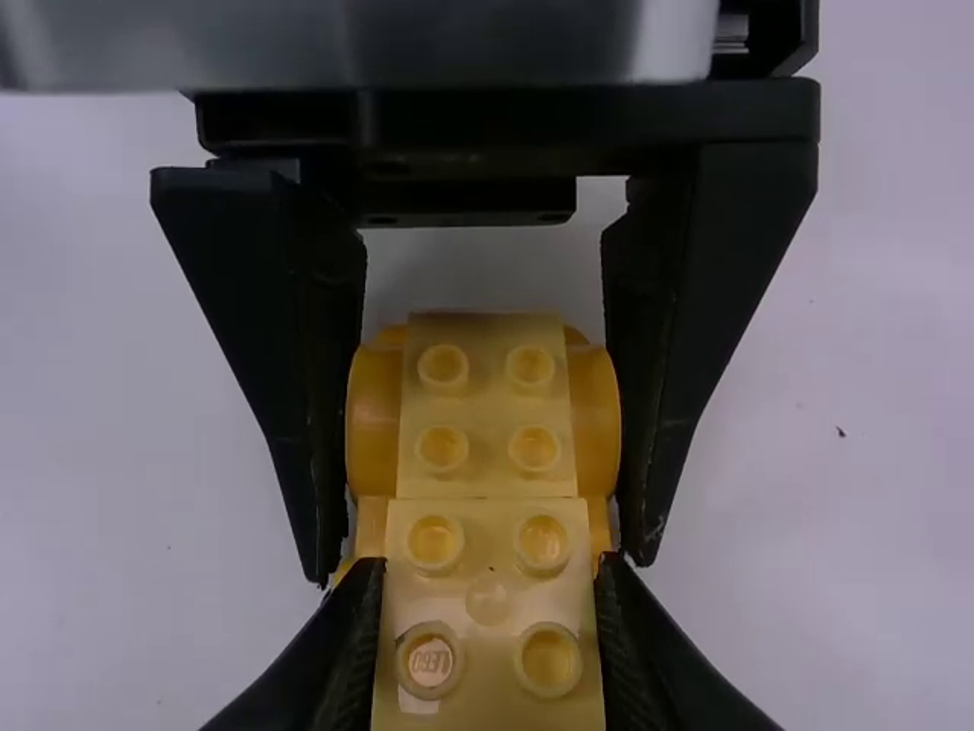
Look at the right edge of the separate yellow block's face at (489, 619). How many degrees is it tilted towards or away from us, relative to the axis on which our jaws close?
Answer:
3° away
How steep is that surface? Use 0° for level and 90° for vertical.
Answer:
2°
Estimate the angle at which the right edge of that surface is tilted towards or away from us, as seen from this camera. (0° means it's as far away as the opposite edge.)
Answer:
2° away
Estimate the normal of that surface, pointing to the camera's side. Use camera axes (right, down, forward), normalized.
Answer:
x=0.03, y=-0.51, z=-0.86
